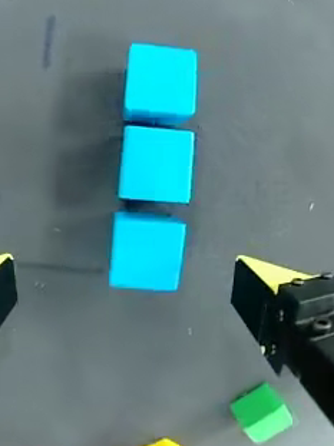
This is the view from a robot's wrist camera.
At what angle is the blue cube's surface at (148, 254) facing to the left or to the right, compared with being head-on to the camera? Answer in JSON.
{"direction": "right", "degrees": 6}
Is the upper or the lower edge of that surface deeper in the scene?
Lower
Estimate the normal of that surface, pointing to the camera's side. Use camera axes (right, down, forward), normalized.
x=0.16, y=0.14, z=-0.98
